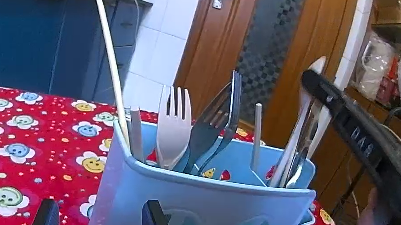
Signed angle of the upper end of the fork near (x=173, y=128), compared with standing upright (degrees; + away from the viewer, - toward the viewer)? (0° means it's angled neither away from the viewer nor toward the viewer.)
22
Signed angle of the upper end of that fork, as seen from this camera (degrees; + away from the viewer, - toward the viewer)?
0
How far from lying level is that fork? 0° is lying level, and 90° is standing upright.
63°
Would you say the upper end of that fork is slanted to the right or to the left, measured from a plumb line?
Left
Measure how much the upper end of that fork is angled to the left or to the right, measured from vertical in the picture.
Right by 6°
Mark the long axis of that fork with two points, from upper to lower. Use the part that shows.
(x=177, y=86) and (x=169, y=169)
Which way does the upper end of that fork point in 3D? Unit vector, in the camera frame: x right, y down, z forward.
x=0.09, y=-0.99, z=0.07
